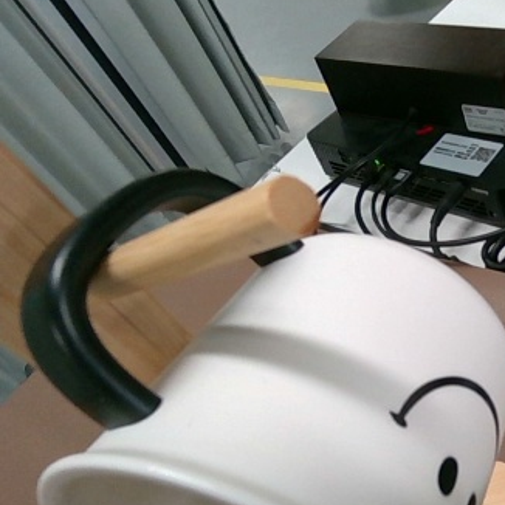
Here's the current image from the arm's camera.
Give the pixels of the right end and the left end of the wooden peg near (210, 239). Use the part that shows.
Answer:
(317, 197) and (88, 287)
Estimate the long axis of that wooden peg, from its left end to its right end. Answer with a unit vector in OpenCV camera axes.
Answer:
[0.54, -0.21, -0.81]
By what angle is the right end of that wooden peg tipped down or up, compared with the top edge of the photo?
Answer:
21 deg up
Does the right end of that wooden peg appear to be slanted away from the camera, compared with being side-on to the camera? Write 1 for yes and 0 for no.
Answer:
0
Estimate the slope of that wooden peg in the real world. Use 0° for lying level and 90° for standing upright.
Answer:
21 deg
